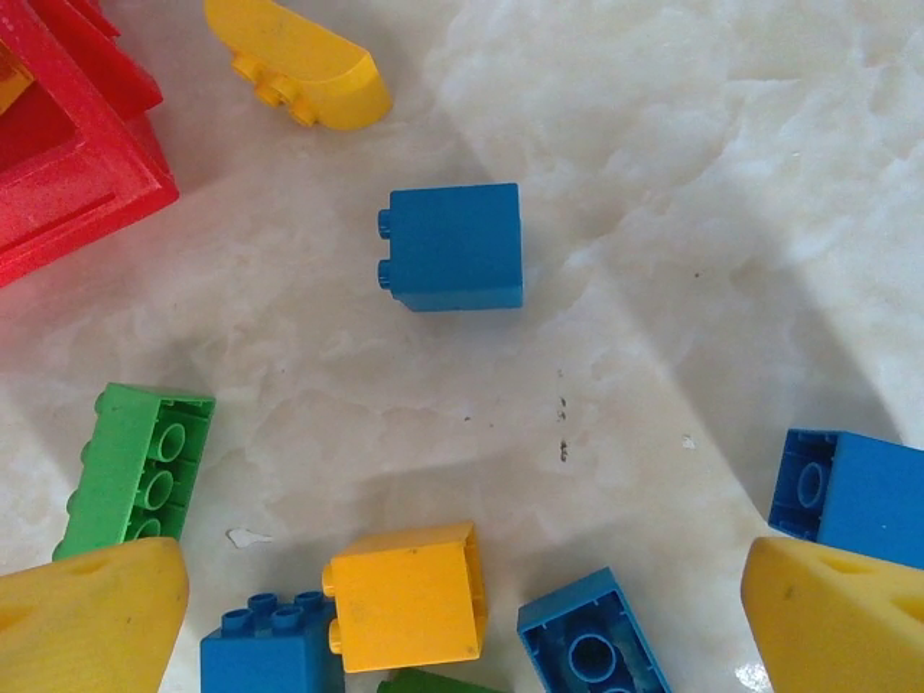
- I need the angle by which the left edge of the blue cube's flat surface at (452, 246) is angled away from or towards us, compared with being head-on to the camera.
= away from us by 9 degrees
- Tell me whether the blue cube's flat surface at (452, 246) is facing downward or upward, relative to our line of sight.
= upward
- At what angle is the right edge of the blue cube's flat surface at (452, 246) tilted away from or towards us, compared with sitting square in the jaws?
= towards us by 8 degrees
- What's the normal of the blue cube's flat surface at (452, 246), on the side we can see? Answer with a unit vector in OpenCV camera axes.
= x=-0.13, y=-0.11, z=-0.99
